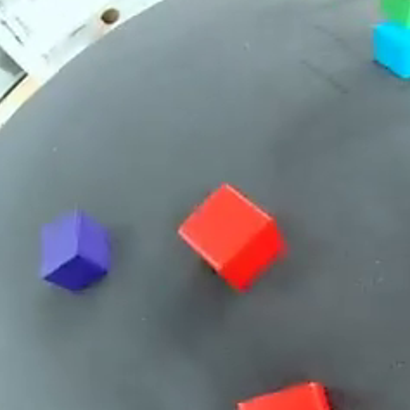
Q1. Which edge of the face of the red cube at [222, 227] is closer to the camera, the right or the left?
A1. Right

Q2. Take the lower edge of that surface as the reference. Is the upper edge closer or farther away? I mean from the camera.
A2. Farther away

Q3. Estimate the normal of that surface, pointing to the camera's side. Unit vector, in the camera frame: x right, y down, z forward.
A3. (-0.35, -0.51, -0.79)

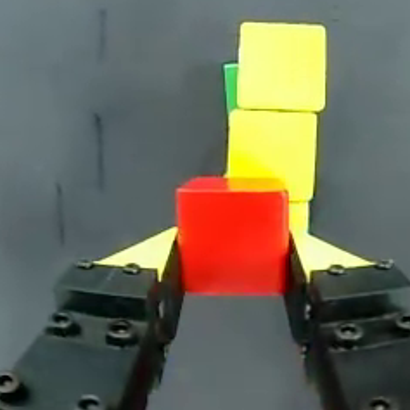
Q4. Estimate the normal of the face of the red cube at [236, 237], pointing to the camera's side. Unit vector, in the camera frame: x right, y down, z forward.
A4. (-0.12, -0.02, -0.99)

